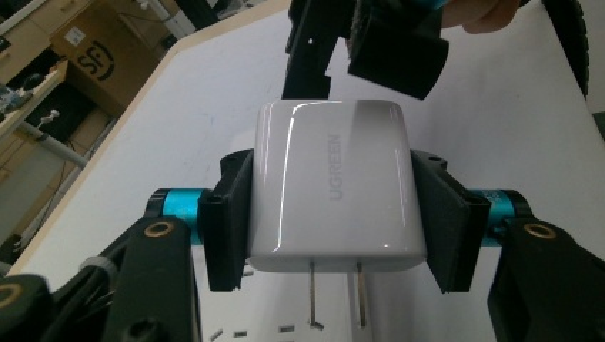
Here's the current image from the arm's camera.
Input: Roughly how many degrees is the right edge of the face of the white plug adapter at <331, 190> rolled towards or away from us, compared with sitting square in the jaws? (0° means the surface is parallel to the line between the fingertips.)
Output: 1° away from us
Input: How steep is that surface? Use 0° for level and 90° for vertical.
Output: 30°
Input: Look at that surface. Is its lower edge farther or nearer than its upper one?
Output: nearer
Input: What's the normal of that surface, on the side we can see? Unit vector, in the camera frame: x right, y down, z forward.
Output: [0.02, -0.47, -0.88]
